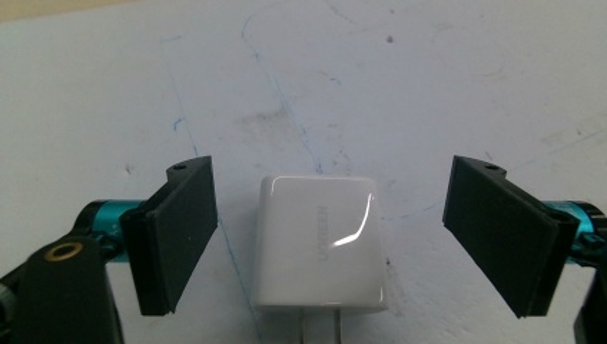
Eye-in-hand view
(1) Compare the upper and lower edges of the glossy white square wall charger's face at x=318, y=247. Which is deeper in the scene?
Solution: The upper edge
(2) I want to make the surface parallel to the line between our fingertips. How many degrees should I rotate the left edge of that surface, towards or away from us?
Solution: Turn it 3 deg away from us
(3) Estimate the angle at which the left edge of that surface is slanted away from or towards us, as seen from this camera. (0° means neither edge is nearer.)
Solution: 6 deg towards us
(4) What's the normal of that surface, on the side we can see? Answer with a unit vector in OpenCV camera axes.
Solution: x=0.05, y=-0.51, z=-0.86
